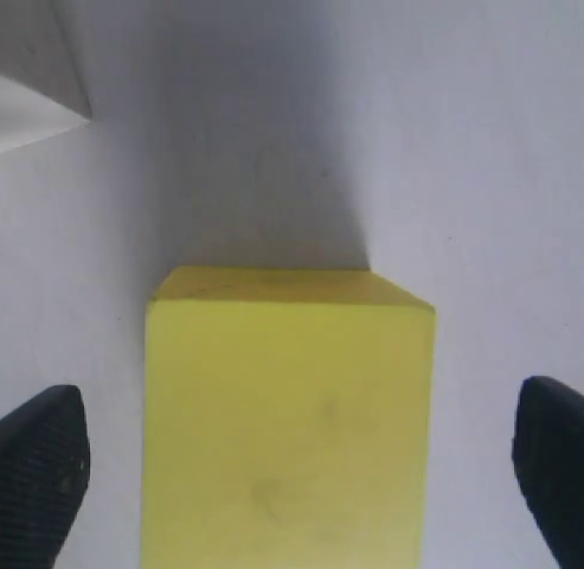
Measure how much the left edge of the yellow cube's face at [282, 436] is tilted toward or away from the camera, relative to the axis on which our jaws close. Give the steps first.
Normal (right, down, forward): (0.09, 0.12, -0.99)
Line between the fingertips: (1.00, 0.02, 0.02)
Result: Toward by 4 degrees
